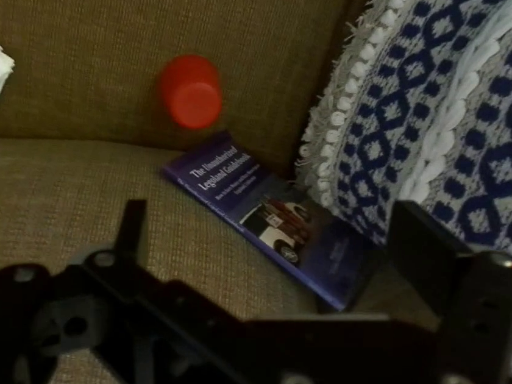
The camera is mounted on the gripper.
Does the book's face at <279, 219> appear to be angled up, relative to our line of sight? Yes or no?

Yes.

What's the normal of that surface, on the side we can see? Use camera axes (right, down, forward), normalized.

x=0.49, y=-0.73, z=-0.47

